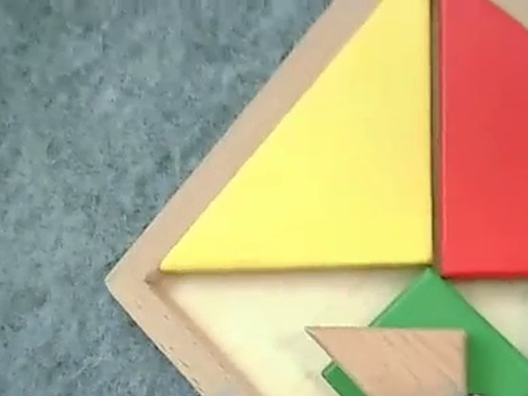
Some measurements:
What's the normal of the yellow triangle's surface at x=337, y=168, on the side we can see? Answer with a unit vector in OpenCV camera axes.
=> (-0.30, -0.18, -0.94)
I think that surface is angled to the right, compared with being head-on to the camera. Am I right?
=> no
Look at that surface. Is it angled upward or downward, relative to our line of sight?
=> up
